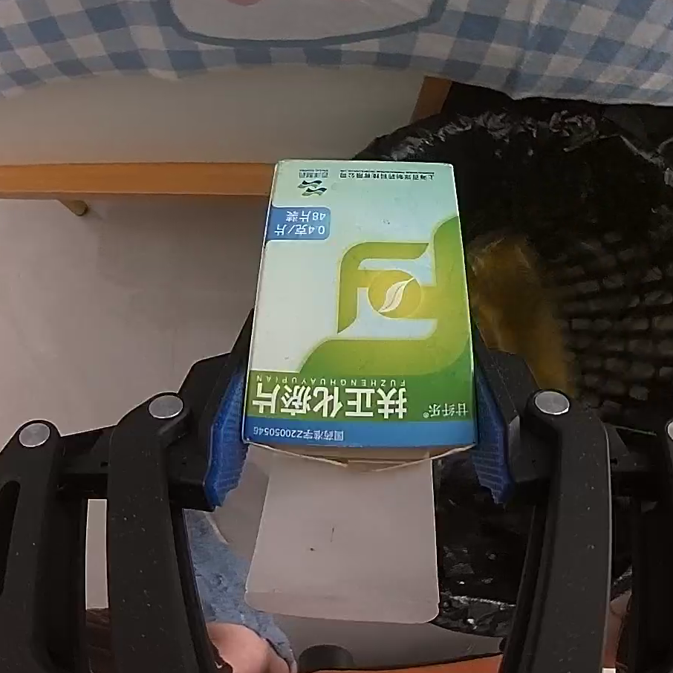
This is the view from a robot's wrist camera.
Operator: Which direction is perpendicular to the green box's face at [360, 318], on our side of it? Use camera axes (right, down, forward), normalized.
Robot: x=-0.05, y=-0.32, z=-0.95
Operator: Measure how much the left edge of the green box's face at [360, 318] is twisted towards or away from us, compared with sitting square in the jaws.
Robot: Away by 1 degree
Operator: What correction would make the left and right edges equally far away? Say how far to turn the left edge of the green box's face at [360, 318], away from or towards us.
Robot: 0 degrees
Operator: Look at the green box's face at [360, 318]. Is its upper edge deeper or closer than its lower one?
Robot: Deeper
